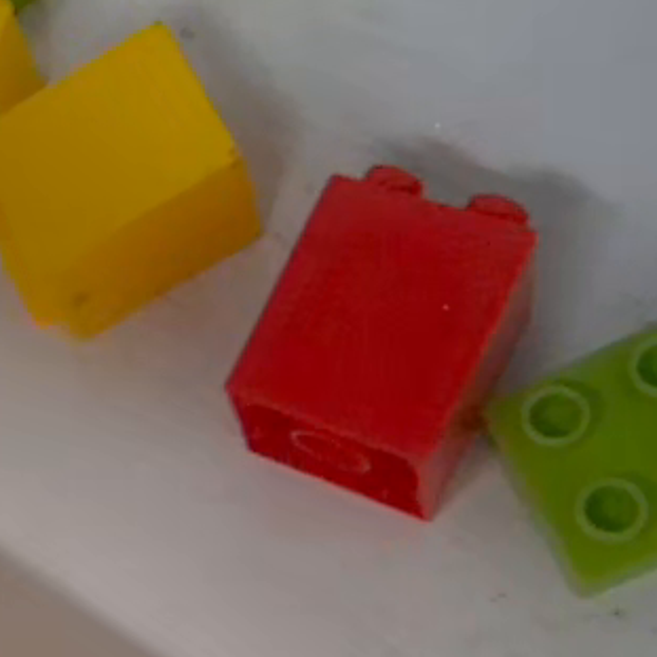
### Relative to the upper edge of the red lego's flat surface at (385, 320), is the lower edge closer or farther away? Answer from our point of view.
Closer

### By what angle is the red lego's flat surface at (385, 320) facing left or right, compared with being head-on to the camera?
2 deg left

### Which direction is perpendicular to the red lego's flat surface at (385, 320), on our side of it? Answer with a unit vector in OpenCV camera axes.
[-0.06, -0.36, -0.93]

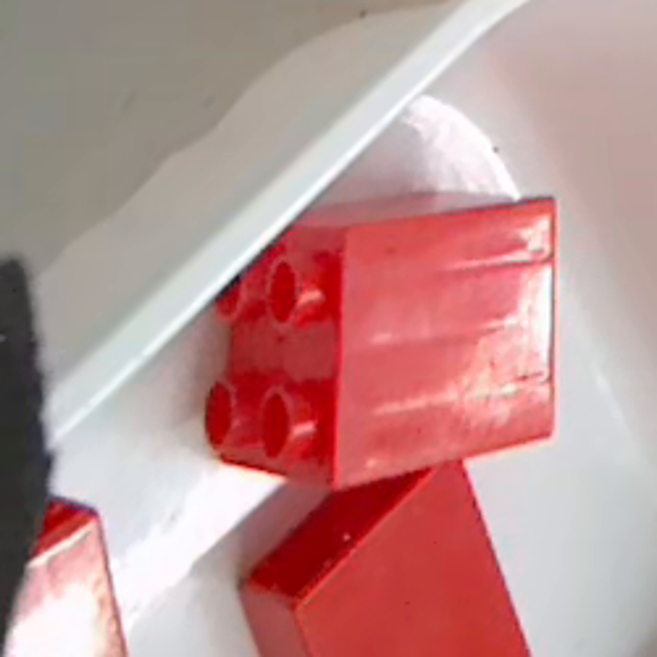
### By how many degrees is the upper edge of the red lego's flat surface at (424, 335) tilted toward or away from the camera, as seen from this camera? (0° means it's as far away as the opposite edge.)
8 deg toward the camera

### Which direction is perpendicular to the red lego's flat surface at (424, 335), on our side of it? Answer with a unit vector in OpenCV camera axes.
[0.49, 0.12, -0.86]

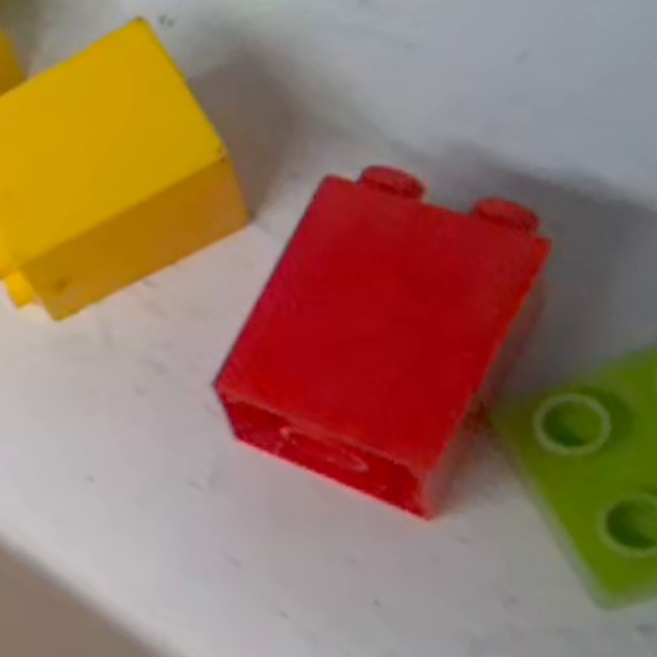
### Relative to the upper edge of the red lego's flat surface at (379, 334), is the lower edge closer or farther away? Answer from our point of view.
Closer

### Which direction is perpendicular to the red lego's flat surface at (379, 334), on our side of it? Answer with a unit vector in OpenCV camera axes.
[-0.05, -0.31, -0.95]

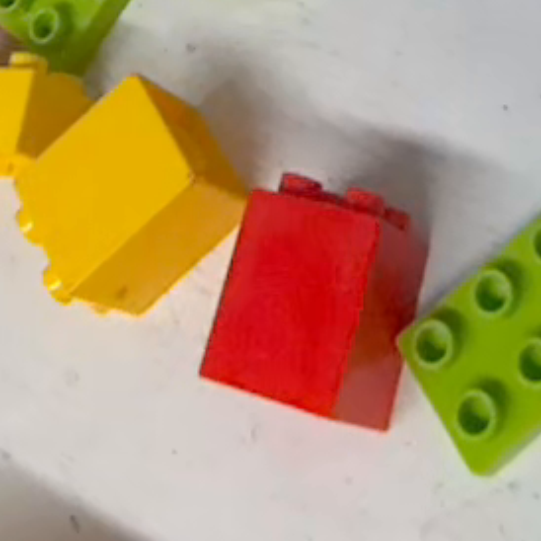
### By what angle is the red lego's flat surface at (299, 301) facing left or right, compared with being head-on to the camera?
24 deg left

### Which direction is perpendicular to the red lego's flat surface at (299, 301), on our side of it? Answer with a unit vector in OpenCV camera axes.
[-0.42, -0.15, -0.90]

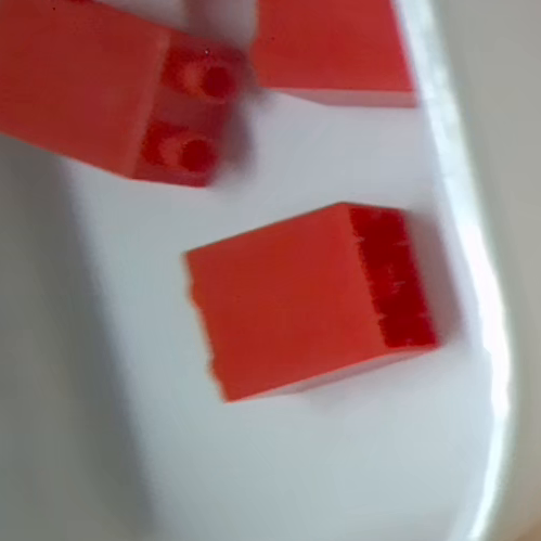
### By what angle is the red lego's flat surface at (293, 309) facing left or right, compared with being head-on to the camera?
44 deg left

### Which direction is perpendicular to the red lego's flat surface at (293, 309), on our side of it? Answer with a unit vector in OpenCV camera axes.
[-0.71, 0.00, -0.71]

